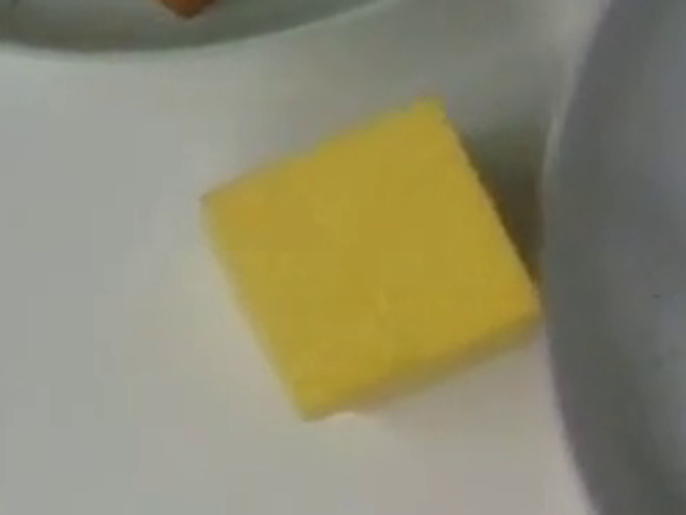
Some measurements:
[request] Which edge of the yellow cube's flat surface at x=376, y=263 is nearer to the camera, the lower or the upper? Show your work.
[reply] Normal (right, down, forward): [0.00, -0.18, -0.98]
Result: Lower
